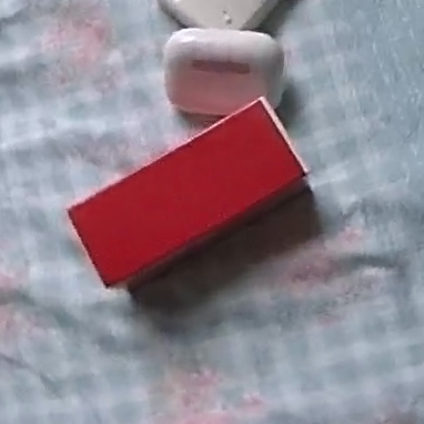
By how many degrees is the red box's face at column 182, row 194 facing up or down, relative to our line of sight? 8 degrees up
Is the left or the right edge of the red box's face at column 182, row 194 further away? left
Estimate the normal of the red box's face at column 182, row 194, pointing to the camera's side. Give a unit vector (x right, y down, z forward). [-0.14, -0.10, -0.98]
